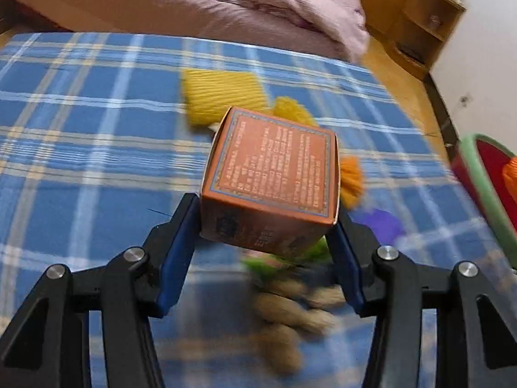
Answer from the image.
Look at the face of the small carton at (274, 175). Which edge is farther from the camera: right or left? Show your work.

Normal (right, down, forward): x=0.15, y=-0.38, z=-0.91
Result: The right edge.

